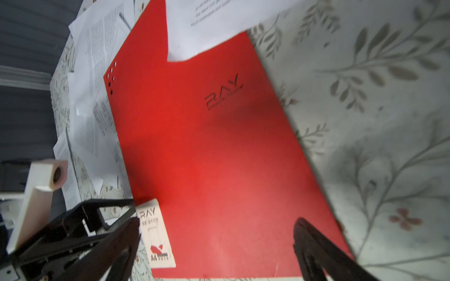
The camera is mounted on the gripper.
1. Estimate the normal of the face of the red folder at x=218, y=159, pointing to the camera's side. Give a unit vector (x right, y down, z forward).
[-0.49, 0.07, -0.87]
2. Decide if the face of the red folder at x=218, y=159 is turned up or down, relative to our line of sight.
down
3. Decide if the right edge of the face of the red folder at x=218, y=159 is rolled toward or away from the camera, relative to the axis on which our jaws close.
toward
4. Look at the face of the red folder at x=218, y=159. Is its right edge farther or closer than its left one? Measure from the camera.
closer
